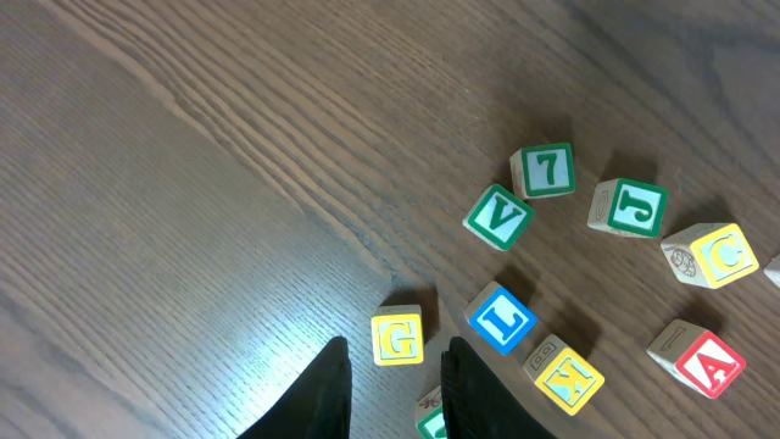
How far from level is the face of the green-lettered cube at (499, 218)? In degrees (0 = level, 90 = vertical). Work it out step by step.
Normal (right, down, forward): x=-0.10, y=-0.02, z=-0.99
Up: x=-0.09, y=-0.03, z=-1.00
Result: 1 deg

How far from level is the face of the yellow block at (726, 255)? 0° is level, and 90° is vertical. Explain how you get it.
Normal (right, down, forward): x=-0.09, y=-0.03, z=-1.00
Up: x=-0.09, y=-0.03, z=-1.00
Result: 0 deg

